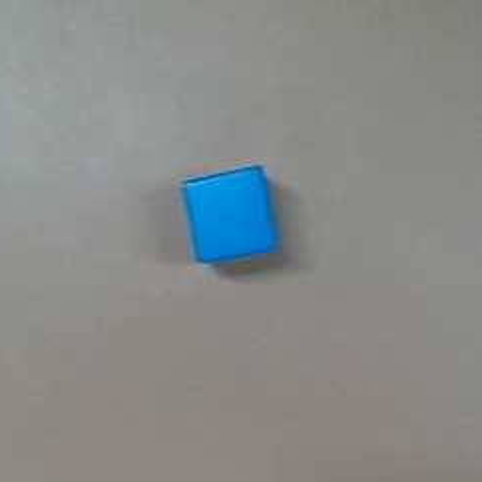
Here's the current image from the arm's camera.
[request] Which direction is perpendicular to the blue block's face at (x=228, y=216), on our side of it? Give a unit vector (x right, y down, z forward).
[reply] (-0.02, -0.02, -1.00)
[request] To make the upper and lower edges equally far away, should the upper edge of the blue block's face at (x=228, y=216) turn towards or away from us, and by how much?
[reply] Turn it towards us by 3°.
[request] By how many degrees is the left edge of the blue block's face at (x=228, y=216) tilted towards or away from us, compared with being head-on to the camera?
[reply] Away by 2°.
